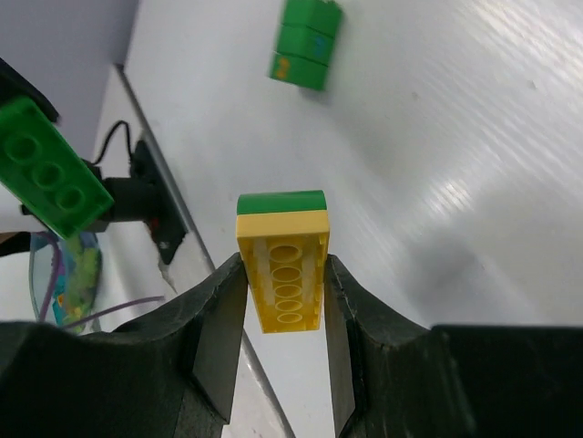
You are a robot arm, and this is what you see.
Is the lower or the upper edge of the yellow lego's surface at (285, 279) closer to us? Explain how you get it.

Normal (right, down, forward): (0.06, 0.78, -0.62)
Result: the upper edge

